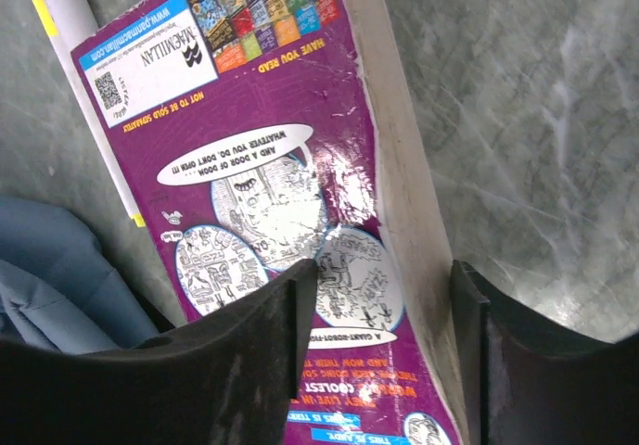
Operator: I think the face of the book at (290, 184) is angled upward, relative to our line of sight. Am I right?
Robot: No
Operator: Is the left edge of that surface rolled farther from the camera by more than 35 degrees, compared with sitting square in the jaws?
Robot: No
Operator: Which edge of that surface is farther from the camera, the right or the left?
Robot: Left
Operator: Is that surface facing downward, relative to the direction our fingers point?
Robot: No
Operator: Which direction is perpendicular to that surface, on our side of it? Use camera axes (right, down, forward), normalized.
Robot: [-0.52, 0.31, -0.80]
